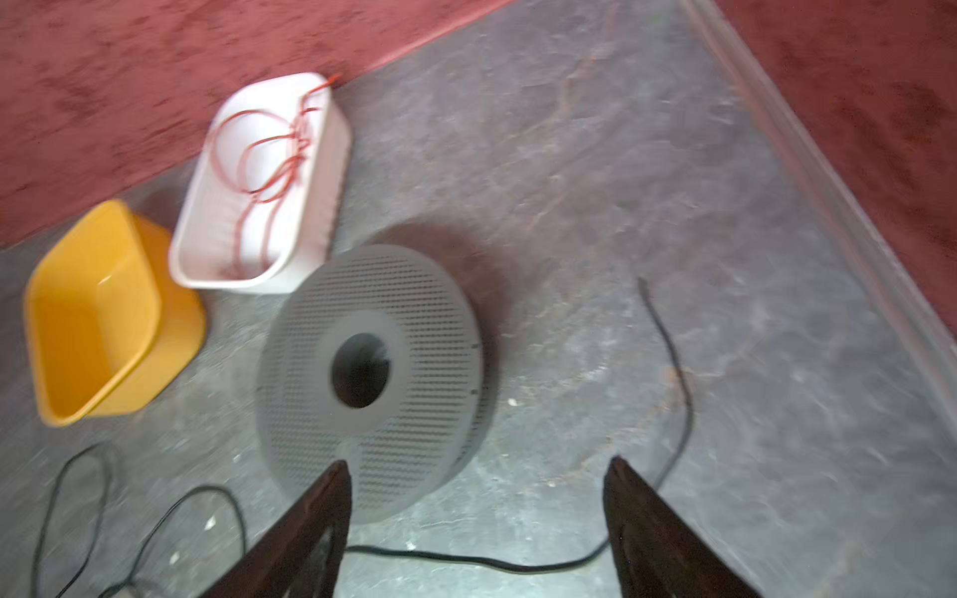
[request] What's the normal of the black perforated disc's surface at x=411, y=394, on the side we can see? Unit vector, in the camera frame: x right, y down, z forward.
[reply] [-0.26, -0.28, -0.93]
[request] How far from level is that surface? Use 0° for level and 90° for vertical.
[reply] 0°
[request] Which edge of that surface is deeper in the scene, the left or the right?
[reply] left
